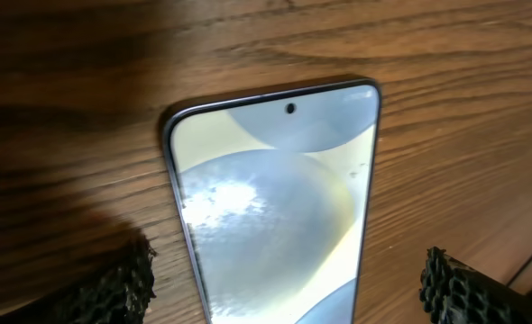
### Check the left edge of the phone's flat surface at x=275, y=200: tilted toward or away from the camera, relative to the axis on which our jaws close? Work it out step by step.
Normal (right, down, forward): x=0.41, y=0.40, z=-0.82
Line between the fingertips: x=1.00, y=0.01, z=-0.08
Result: toward

